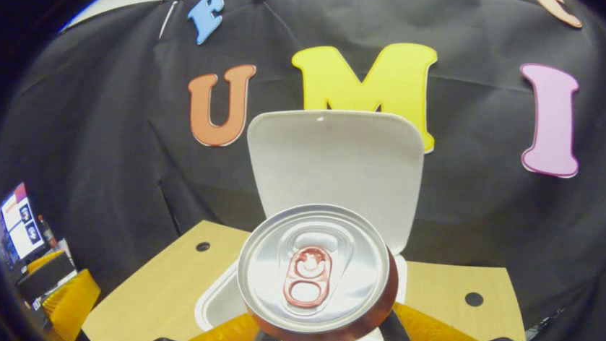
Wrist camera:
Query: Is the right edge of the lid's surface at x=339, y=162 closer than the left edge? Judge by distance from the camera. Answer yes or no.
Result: Yes.
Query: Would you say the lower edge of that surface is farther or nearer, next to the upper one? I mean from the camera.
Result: Farther.
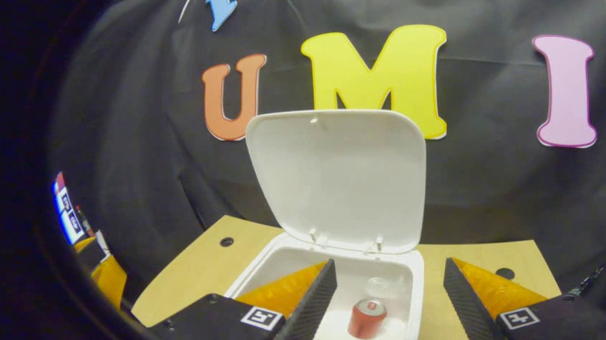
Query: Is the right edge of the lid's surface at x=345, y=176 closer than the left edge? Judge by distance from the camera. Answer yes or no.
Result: Yes.
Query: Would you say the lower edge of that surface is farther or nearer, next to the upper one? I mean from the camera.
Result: Farther.
